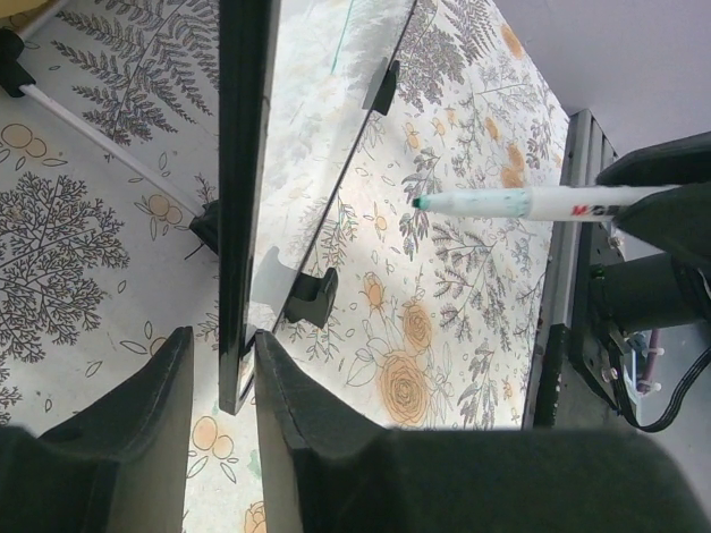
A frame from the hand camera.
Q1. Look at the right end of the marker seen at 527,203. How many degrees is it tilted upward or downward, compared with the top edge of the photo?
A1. 0 deg.

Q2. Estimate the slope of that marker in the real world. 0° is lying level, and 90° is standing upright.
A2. 52 deg.

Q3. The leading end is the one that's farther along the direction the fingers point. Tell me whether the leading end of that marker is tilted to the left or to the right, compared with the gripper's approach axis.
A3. To the left.

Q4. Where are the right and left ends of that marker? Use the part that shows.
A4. 674,203 and 412,203

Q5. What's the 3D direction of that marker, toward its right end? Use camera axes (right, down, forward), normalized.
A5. (0.99, 0.04, -0.11)

